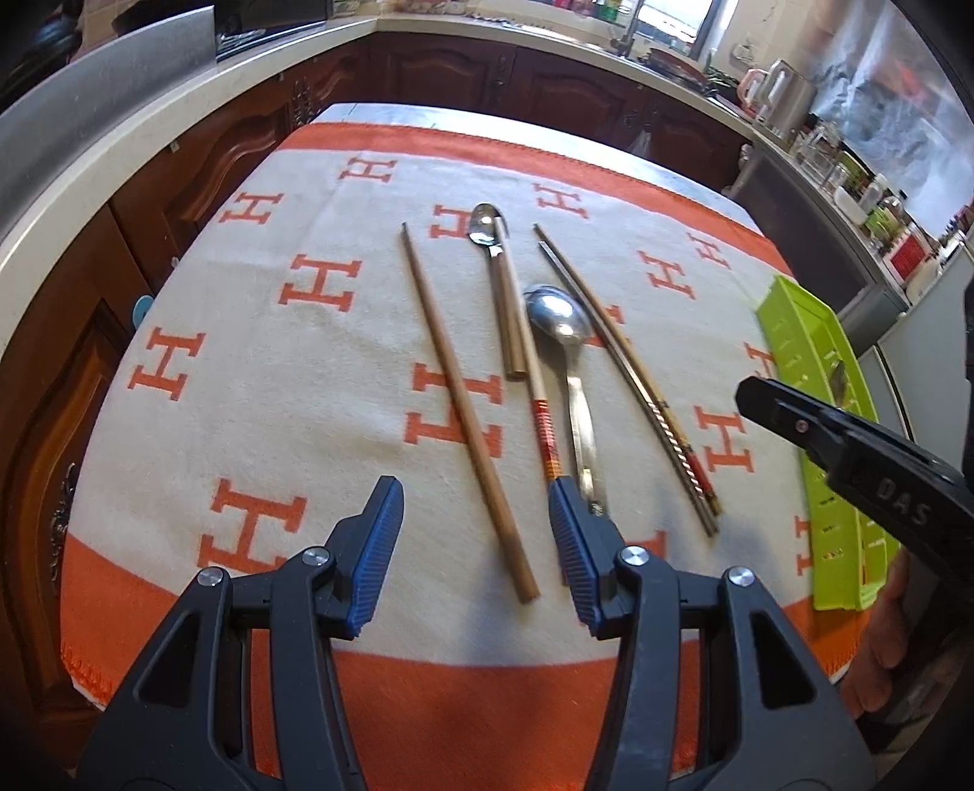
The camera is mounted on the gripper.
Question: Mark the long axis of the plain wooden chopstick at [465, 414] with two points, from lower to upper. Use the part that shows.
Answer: [532, 601] and [402, 223]

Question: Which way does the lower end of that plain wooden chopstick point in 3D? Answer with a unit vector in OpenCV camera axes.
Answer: [0.32, 0.85, -0.41]

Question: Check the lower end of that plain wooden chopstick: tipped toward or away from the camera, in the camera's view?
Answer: toward the camera

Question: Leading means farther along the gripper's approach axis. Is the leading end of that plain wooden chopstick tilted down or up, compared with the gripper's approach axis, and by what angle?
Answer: 46° up

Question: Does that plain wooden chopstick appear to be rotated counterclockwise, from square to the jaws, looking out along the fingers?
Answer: yes

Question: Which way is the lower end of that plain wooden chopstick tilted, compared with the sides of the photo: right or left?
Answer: right

